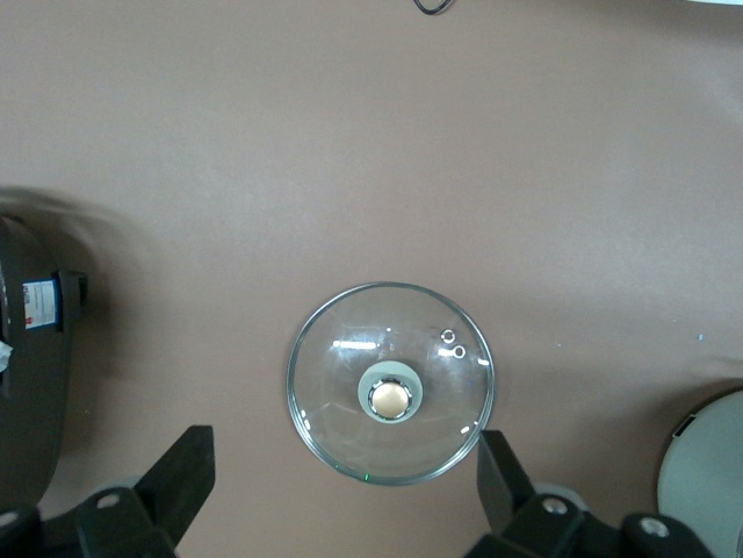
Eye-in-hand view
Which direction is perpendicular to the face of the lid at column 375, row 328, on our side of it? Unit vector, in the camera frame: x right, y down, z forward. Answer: [-0.03, 0.06, -1.00]
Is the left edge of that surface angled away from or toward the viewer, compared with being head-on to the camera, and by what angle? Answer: Away by 1 degree
